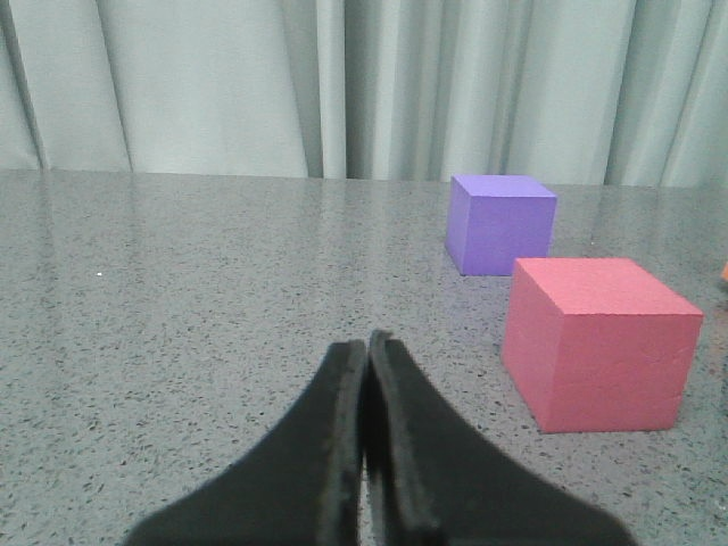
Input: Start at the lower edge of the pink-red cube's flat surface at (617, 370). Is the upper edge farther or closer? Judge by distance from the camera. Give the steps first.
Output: Normal (right, down, forward): x=0.06, y=0.41, z=-0.91
Result: Closer.
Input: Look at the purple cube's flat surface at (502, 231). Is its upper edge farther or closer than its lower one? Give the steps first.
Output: Normal (right, down, forward): x=0.04, y=0.43, z=-0.90
Result: Closer.
